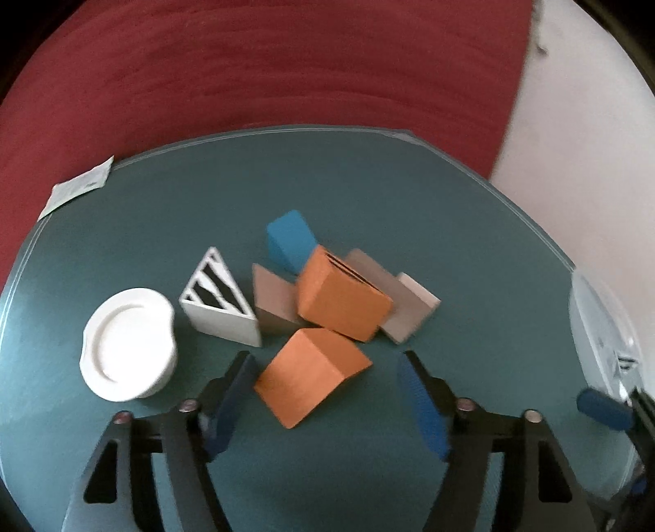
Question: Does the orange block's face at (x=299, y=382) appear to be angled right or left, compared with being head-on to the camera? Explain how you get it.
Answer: Normal (right, down, forward): (-0.44, -0.18, -0.88)
Result: Left

